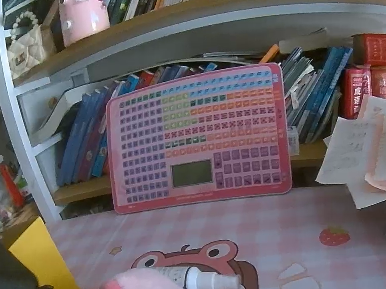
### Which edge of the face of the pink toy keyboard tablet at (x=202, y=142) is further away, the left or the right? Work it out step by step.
Normal (right, down, forward): x=-0.32, y=-0.11, z=-0.94
Result: left

